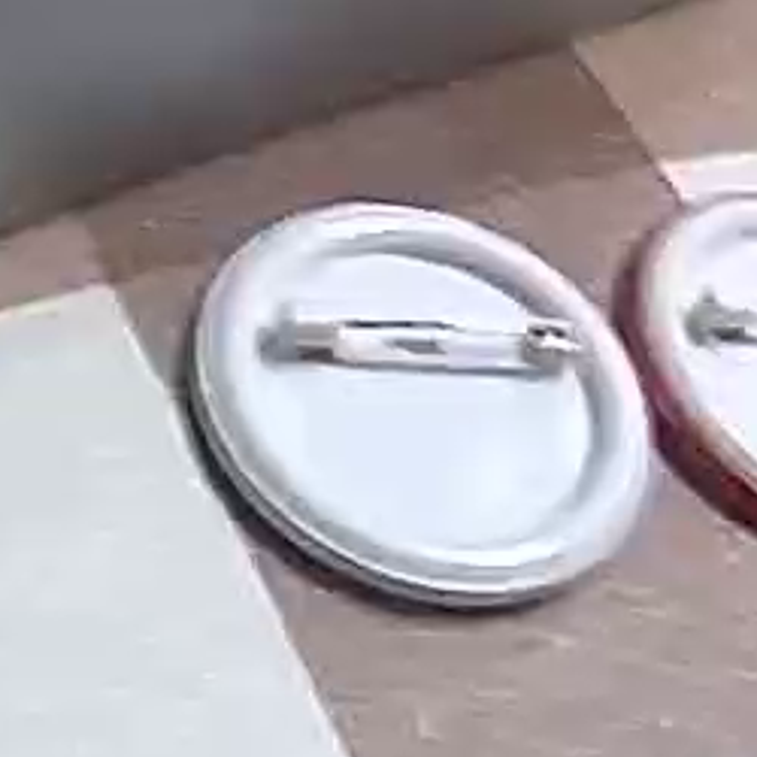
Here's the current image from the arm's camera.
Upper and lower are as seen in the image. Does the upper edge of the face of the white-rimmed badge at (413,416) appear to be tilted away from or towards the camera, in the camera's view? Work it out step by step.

Normal (right, down, forward): [0.30, -0.59, -0.75]
Result: away from the camera

